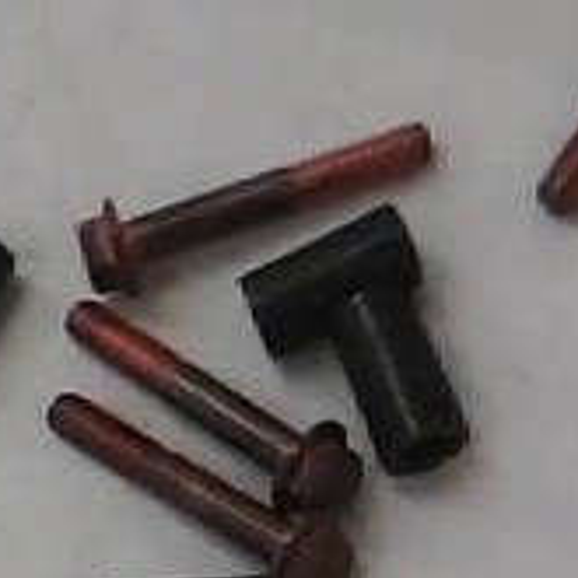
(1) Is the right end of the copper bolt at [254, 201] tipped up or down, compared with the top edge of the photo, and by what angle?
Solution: Up by 19 degrees.
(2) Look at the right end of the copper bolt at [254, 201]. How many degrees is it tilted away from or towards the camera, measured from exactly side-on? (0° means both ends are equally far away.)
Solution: Away by 1 degree.
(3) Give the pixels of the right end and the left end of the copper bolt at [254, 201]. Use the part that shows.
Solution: [431, 139] and [85, 261]
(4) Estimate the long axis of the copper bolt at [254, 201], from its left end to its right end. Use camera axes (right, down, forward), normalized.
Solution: x=0.95, y=-0.30, z=0.03
